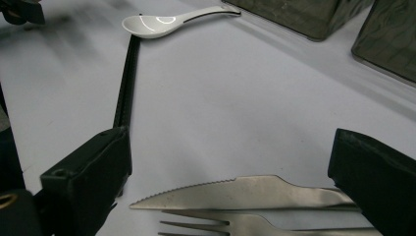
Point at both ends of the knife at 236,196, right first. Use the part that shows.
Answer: 353,192 and 130,199
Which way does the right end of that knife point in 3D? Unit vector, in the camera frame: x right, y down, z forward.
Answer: x=0.99, y=-0.08, z=-0.14
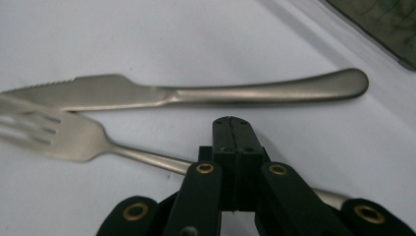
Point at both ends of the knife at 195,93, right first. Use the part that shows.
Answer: 367,92 and 4,96
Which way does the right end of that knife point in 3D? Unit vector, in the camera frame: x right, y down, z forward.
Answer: x=1.00, y=-0.01, z=-0.01
